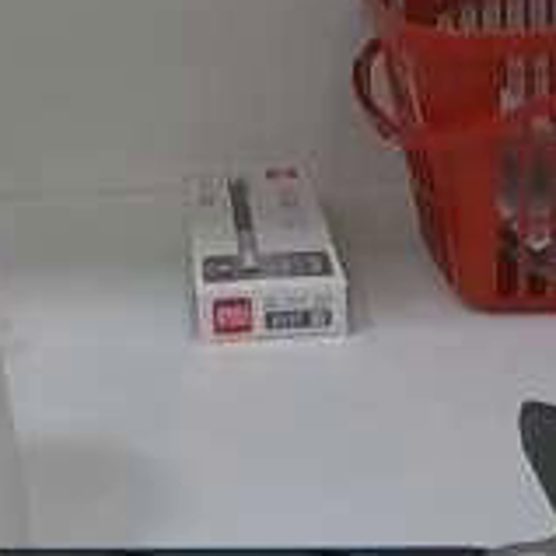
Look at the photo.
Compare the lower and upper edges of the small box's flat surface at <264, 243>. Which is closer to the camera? lower
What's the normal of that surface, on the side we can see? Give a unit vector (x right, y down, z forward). [-0.05, -0.92, -0.39]
